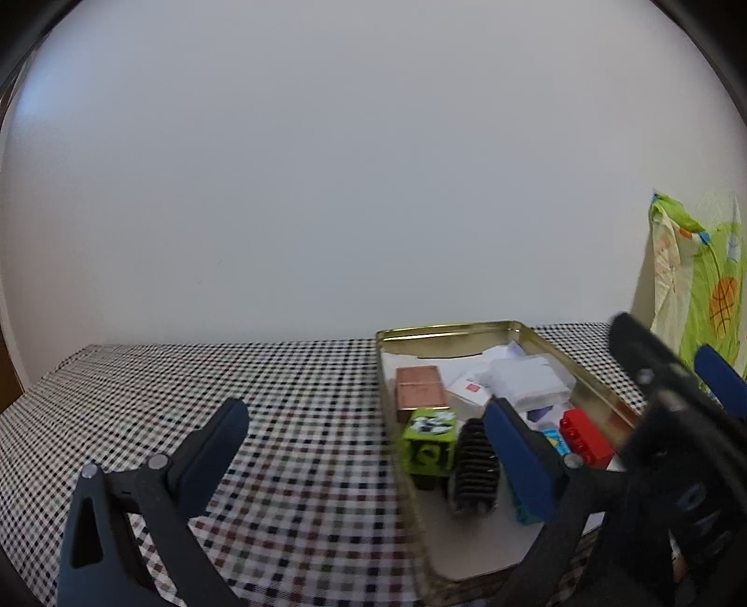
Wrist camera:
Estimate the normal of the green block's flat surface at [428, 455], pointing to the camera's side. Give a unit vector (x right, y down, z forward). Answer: (-0.22, 0.21, -0.95)
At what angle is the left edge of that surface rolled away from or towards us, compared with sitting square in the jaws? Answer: Away by 15 deg
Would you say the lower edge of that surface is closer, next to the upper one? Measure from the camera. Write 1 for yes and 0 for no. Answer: 0
